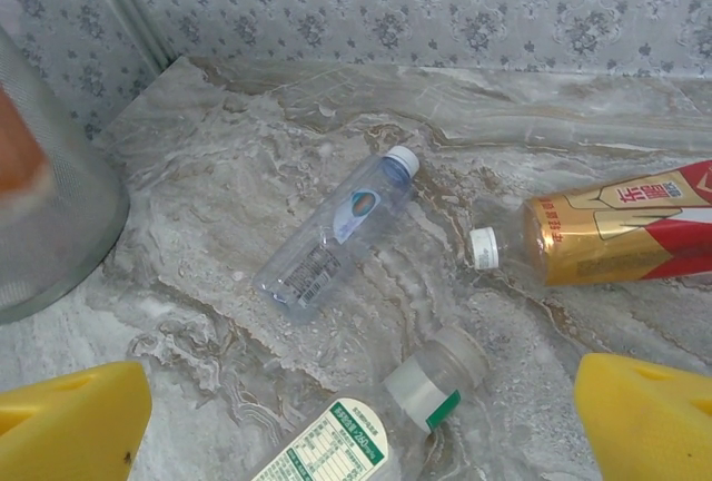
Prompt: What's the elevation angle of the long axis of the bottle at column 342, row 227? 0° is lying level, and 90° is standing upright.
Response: 6 deg

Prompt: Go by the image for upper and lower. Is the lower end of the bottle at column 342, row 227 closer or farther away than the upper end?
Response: closer

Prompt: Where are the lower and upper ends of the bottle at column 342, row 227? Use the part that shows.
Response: column 271, row 304 and column 411, row 152

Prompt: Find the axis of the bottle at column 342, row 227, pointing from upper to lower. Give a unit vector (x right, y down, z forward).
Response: (-0.58, 0.67, -0.46)

